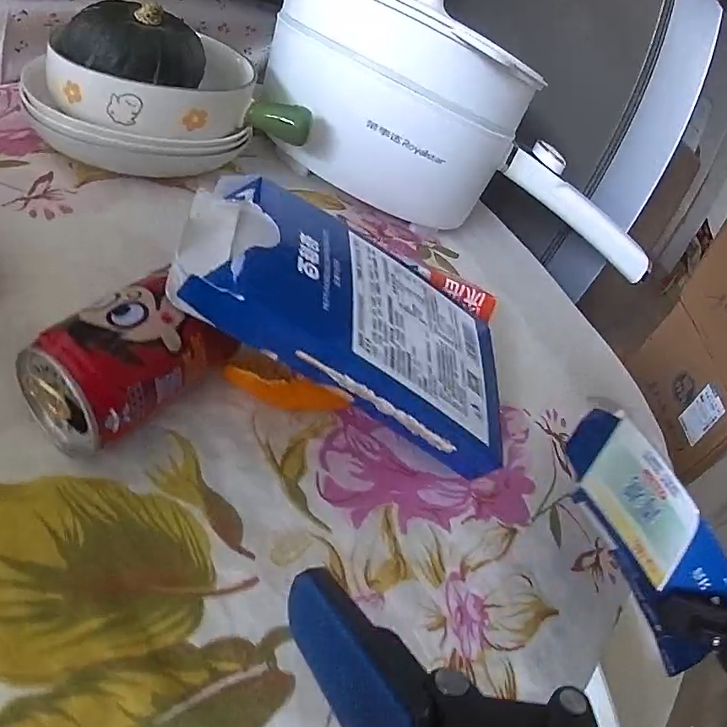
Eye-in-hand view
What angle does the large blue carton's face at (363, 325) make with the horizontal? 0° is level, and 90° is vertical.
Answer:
13 degrees
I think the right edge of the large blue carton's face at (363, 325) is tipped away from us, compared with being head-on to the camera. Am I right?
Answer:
yes
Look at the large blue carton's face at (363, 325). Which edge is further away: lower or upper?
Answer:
the upper edge
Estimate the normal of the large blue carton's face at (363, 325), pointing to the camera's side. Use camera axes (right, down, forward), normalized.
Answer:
[0.65, -0.46, -0.61]
